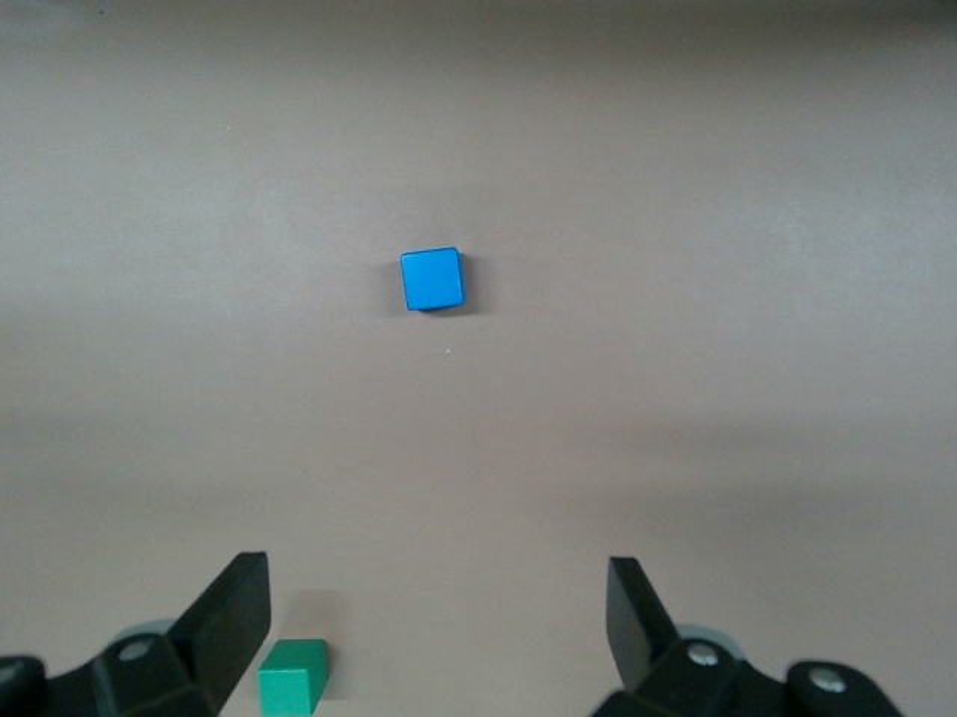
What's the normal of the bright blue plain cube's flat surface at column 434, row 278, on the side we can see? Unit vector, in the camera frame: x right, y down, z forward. (0.02, 0.12, -0.99)
